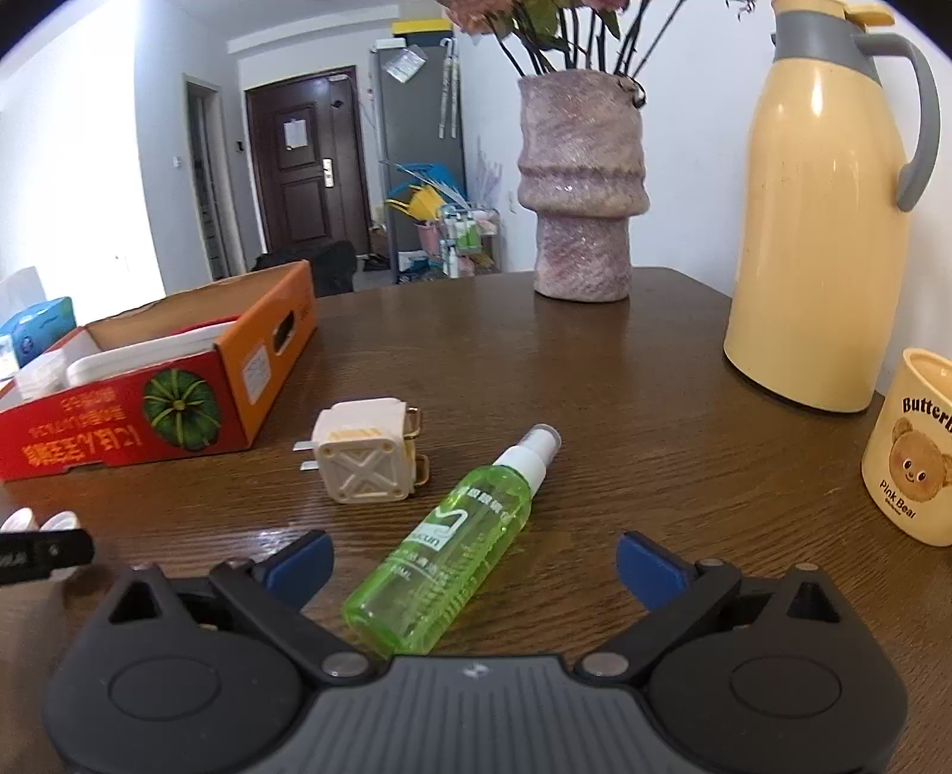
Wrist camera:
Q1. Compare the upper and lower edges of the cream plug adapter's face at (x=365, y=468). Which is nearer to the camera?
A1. upper

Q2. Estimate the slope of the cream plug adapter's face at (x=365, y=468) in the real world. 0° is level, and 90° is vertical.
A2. 89 deg

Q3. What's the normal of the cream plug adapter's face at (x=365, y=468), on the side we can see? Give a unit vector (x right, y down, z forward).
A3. [0.07, 0.50, -0.87]

